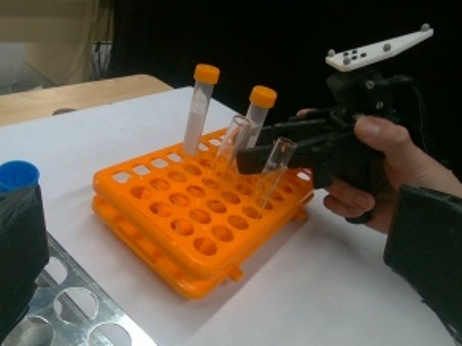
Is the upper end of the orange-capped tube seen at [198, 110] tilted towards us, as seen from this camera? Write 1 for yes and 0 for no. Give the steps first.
Ends: upper [208, 64]; lower [188, 154]
Axis, lower to upper (right, down, forward): [0.25, -0.85, -0.47]
Result: 1
